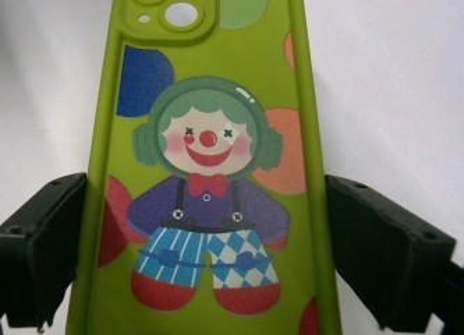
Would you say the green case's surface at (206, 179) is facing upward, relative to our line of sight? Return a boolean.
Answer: True
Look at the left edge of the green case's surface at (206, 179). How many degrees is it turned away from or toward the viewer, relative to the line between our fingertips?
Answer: Away from the viewer by 2°
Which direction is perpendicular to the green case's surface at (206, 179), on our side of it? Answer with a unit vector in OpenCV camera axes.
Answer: [0.16, -0.27, -0.95]
